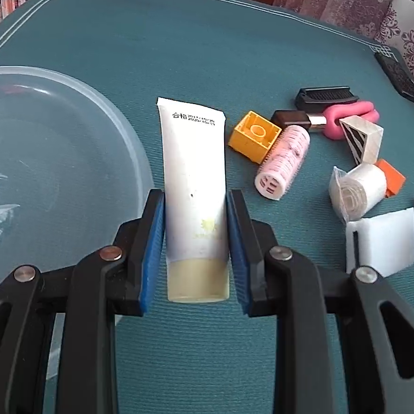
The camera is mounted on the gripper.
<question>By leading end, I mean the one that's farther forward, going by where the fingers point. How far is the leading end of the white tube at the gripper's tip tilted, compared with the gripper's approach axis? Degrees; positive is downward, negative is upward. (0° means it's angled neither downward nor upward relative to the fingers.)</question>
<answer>-45</answer>
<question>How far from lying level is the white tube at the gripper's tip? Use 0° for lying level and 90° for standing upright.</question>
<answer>15 degrees.</answer>
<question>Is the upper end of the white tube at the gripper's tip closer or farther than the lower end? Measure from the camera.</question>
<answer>Farther.</answer>
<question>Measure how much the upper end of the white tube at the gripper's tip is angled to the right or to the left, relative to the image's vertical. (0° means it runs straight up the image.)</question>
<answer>2 degrees left.</answer>
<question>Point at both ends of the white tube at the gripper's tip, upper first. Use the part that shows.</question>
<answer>[191, 96] and [199, 302]</answer>
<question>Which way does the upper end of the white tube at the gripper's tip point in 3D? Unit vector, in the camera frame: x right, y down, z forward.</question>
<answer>x=-0.05, y=-0.97, z=0.23</answer>
